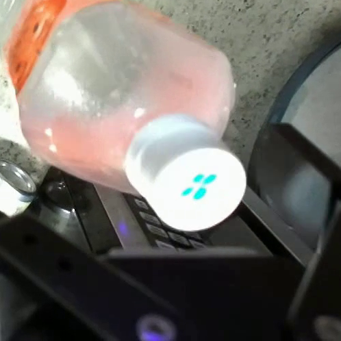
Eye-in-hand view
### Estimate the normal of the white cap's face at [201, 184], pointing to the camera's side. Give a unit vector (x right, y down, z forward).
(0.39, 0.54, -0.74)

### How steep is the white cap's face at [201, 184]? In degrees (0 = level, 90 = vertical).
7 degrees

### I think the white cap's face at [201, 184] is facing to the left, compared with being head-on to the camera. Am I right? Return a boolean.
false

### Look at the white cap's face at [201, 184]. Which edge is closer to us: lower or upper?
the upper edge

